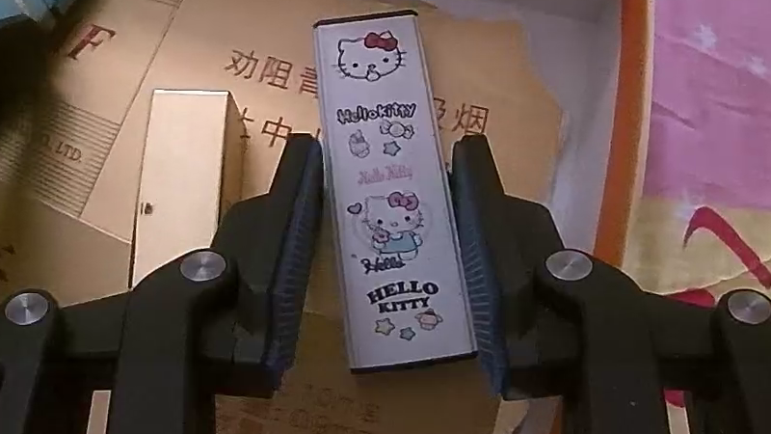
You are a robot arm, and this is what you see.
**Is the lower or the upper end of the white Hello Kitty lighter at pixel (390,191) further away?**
Upper.

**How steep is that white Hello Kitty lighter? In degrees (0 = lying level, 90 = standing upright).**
1 degree.

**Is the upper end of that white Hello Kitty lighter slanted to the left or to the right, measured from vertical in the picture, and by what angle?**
Left by 7 degrees.

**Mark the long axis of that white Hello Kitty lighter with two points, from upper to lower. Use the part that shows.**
(369,14) and (413,366)

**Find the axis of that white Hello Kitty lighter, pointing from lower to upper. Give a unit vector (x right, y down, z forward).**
(-0.11, -0.97, 0.20)

